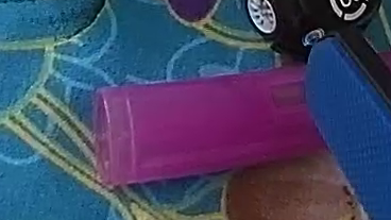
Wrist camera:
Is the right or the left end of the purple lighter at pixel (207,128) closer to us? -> Left
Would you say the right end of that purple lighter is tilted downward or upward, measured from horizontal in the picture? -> Up
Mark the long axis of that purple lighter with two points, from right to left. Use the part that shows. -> (318,106) and (95,145)
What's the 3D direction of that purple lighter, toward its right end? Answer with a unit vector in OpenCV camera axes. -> (0.91, -0.13, 0.39)
